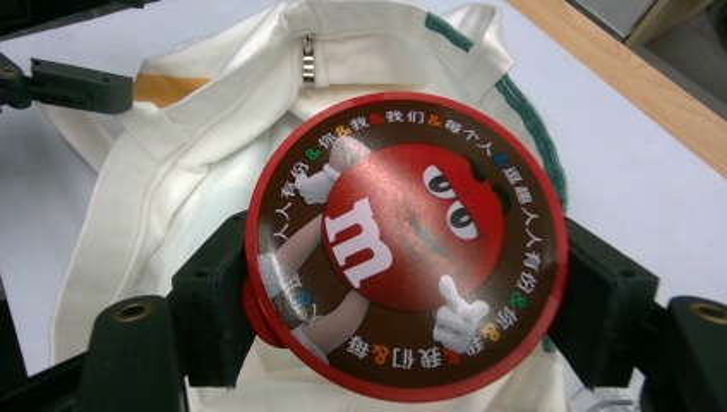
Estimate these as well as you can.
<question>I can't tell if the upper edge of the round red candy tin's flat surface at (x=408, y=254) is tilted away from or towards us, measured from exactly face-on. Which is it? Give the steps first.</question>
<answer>Normal (right, down, forward): (0.00, -0.27, -0.96)
Result: Away</answer>
